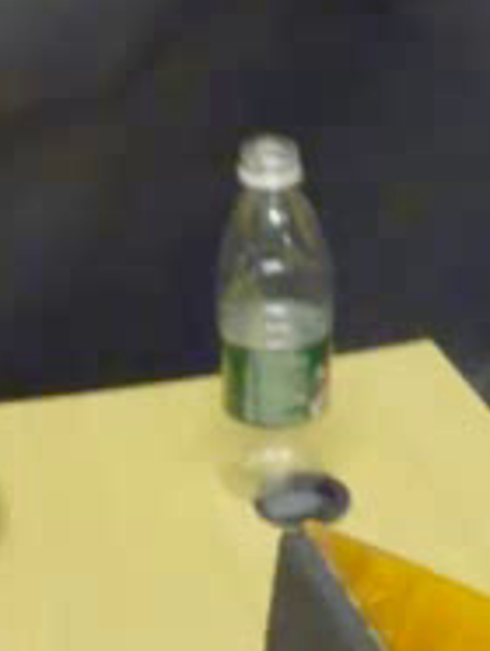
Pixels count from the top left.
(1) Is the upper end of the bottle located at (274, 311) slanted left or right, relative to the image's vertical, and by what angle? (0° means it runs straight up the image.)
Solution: right by 1°
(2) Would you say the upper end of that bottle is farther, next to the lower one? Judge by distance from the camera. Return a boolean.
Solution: false
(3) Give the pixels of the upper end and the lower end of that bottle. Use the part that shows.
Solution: (274, 134) and (268, 488)
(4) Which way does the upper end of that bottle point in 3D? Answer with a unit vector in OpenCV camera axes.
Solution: (0.00, -0.96, -0.28)
